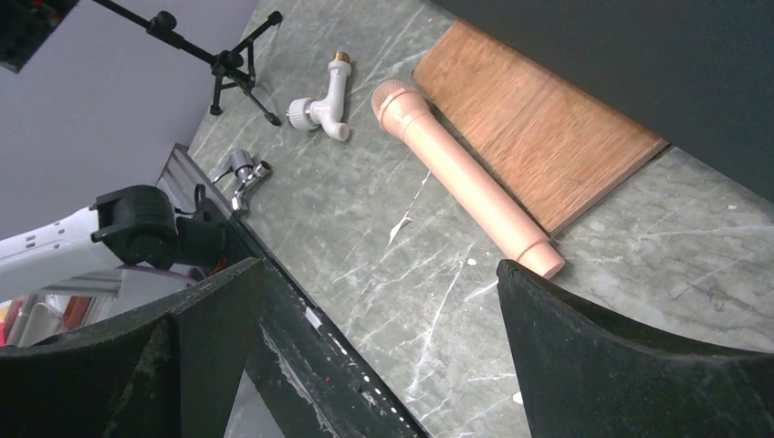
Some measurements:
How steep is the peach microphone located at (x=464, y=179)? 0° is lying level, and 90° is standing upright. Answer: 4°.
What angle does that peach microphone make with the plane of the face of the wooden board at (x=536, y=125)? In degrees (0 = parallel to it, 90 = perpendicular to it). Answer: 5°.
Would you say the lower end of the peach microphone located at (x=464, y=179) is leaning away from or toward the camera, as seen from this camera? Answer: Toward.
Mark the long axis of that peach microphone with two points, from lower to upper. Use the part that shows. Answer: (x=554, y=274) and (x=377, y=86)
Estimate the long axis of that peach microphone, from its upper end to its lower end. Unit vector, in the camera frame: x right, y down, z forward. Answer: [0.51, 0.69, -0.51]
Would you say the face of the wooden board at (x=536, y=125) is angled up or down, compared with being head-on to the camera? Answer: Up.
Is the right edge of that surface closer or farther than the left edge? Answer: Closer.
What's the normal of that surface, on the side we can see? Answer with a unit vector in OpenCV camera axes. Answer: [-0.62, -0.21, -0.76]
